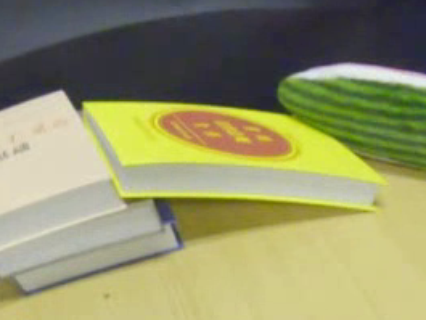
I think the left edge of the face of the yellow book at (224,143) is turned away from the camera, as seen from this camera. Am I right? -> No
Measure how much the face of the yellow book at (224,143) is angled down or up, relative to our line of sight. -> 67 degrees up
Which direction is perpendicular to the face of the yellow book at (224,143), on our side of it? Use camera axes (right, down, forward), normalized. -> x=0.15, y=-0.89, z=-0.43
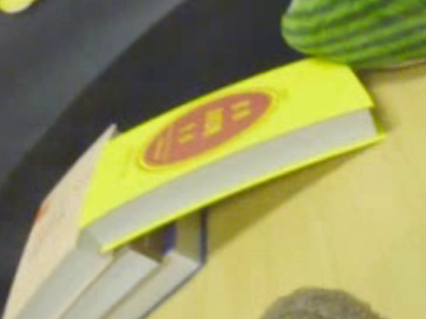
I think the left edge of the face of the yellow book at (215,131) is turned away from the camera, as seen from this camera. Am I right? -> Yes
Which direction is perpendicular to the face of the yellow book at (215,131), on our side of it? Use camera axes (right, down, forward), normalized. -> x=-0.47, y=-0.77, z=-0.44
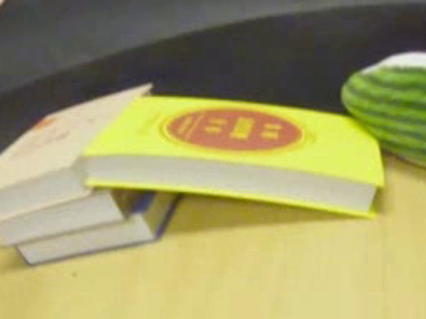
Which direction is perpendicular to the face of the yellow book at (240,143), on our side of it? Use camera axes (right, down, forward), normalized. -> x=0.03, y=-0.89, z=-0.45
